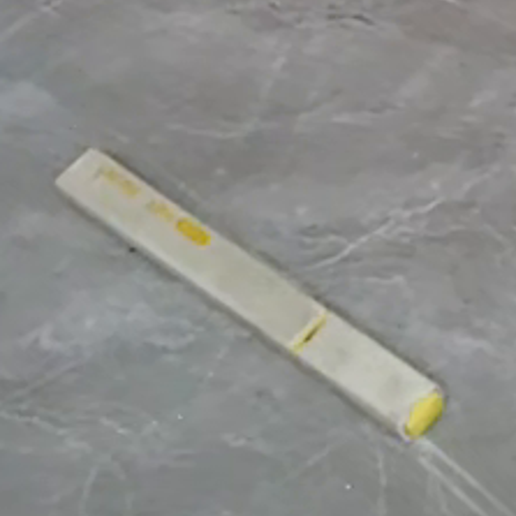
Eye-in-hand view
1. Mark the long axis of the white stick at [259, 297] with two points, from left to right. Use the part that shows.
[68, 165] and [437, 420]
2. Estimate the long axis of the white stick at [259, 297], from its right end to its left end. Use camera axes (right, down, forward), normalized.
(-0.64, -0.44, 0.63)
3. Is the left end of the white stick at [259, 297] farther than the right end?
Yes
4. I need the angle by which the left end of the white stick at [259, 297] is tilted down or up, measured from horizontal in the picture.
35 deg up
